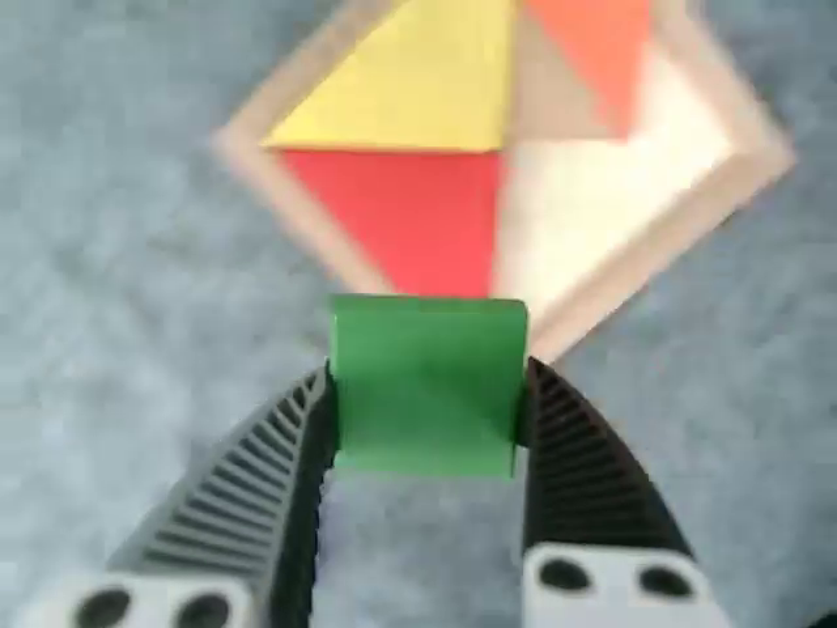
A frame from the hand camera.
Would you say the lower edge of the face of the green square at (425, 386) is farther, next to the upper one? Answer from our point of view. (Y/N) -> Y
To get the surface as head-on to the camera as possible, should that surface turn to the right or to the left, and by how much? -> turn it right by 2 deg
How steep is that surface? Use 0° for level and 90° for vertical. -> 3 deg
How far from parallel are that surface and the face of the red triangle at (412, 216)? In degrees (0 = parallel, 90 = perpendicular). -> 3 deg
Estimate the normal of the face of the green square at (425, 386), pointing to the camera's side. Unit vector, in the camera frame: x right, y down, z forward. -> (-0.04, 0.24, -0.97)
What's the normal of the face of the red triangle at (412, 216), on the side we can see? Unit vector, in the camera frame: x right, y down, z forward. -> (-0.04, 0.29, -0.96)
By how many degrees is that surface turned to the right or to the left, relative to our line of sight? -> left by 3 deg
